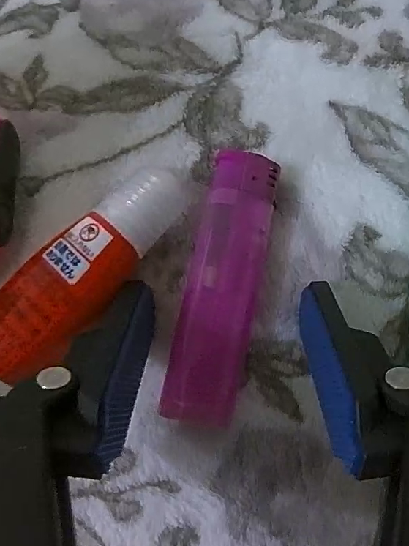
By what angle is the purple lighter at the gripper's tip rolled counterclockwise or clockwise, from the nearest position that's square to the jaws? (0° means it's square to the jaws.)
clockwise by 15°
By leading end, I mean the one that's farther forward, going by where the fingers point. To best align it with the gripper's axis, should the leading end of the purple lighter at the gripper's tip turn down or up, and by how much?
turn it down by 48°
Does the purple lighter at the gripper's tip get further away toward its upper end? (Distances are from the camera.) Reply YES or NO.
YES
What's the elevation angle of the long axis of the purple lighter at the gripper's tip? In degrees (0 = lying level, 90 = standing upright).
2°
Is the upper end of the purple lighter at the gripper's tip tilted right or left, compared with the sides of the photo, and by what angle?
right by 12°
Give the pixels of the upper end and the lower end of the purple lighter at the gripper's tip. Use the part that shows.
column 249, row 152 and column 193, row 423
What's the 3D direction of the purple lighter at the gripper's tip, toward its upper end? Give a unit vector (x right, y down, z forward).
(0.21, -0.95, 0.24)
